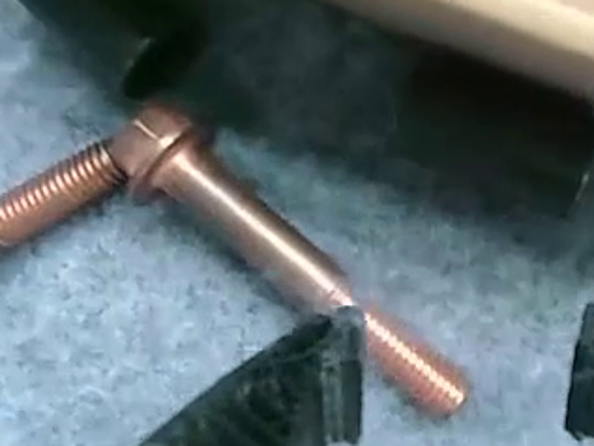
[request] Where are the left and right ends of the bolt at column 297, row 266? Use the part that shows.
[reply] column 126, row 125 and column 463, row 403
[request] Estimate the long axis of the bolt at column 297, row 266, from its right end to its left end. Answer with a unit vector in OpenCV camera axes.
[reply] x=-0.76, y=-0.64, z=0.06
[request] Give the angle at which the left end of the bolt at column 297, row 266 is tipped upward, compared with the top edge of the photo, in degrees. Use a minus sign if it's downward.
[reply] 40
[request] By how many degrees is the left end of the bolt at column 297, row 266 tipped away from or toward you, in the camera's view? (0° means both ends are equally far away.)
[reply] 1° away
